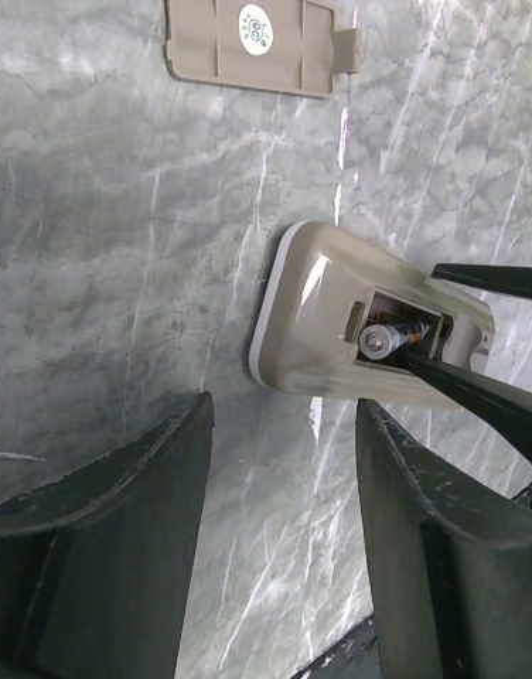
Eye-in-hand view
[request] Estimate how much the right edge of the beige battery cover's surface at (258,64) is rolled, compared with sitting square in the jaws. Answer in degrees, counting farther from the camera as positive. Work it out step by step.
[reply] Normal (right, down, forward): (0.68, 0.23, -0.69)
Line between the fingertips: (1.00, 0.01, -0.08)
Result: 48
